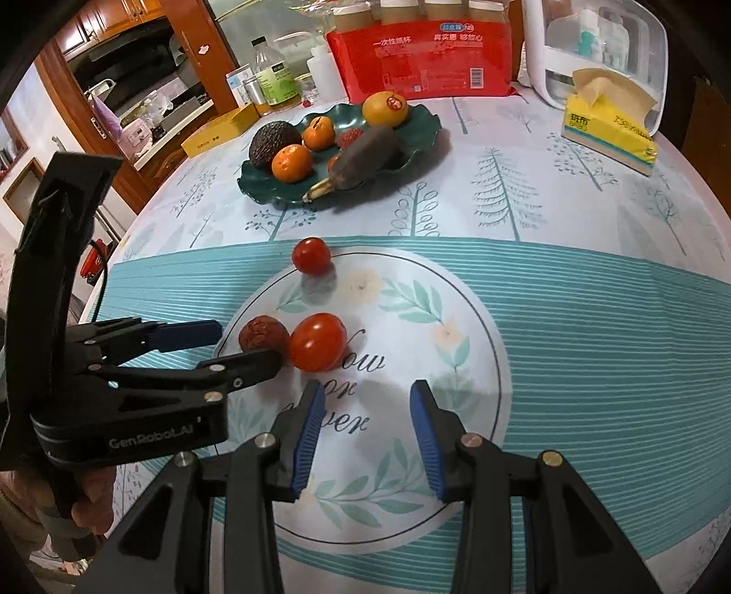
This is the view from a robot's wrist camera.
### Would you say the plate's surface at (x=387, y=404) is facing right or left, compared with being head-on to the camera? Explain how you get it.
Normal (right, down, forward): [-0.23, -0.53, -0.82]
Result: left

